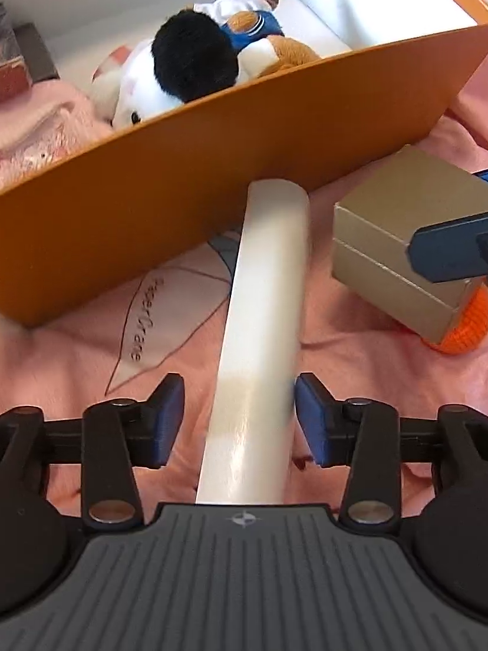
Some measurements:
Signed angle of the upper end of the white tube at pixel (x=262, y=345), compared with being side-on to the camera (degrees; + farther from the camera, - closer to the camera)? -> 27
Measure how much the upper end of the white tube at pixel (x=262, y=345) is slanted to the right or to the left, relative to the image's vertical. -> Right by 7 degrees
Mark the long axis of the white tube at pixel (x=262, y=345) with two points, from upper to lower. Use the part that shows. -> (x=282, y=179) and (x=240, y=509)
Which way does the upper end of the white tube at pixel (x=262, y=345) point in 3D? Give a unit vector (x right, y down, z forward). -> [0.13, -0.89, 0.43]
